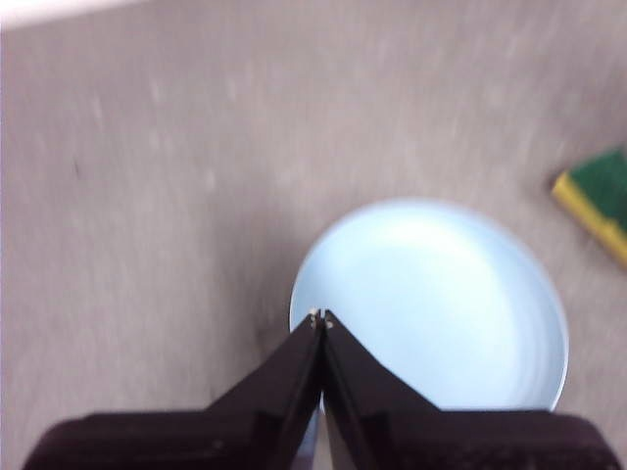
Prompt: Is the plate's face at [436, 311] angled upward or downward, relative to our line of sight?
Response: Up

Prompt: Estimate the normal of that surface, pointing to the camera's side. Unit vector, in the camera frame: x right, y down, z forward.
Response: (-0.02, -0.53, -0.85)

